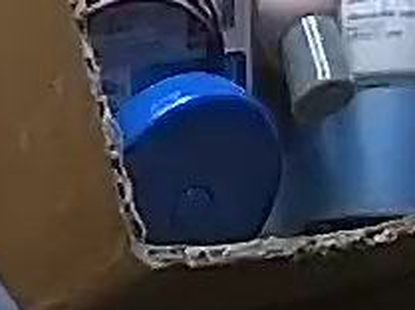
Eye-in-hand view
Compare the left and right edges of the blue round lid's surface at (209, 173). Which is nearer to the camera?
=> Left
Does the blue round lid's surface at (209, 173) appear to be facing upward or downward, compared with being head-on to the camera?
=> Down
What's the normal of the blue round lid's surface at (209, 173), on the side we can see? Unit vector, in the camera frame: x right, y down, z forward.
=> [0.50, 0.32, -0.80]
